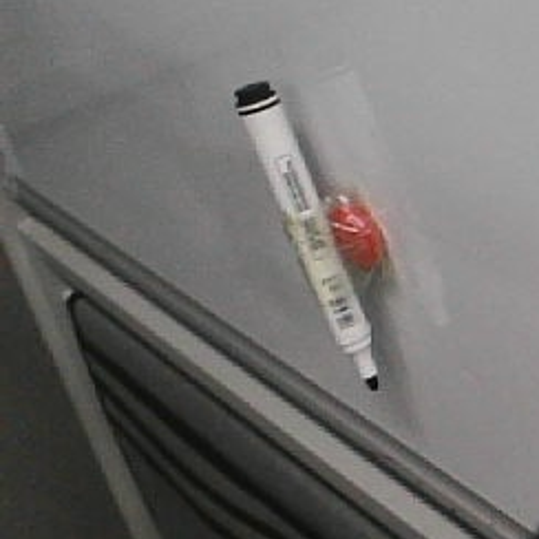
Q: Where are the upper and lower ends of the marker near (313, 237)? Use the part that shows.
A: (252, 83) and (373, 389)
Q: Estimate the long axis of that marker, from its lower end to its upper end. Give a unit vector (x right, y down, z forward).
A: x=-0.35, y=-0.87, z=-0.35
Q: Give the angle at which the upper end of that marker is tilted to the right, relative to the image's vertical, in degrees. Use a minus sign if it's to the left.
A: -22
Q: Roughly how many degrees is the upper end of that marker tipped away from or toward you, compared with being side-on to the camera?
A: 20 degrees toward.
